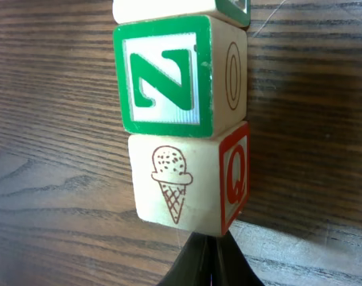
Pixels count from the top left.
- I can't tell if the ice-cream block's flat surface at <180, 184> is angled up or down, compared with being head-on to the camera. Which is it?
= down
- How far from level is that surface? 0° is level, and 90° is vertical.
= 4°
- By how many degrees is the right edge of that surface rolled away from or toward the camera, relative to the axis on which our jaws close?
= 20° toward
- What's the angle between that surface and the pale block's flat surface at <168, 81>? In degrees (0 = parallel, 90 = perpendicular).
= 1°
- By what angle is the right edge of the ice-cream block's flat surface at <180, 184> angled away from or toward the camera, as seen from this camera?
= 29° toward
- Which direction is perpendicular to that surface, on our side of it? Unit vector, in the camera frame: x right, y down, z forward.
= (-0.44, 0.26, -0.86)
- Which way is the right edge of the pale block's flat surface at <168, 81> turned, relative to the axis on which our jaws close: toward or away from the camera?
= toward
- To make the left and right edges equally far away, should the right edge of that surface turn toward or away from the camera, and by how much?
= turn it 30° away from the camera
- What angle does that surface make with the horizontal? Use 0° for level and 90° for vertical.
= 3°
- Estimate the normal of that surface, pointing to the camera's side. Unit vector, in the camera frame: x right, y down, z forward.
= (-0.46, 0.28, -0.84)
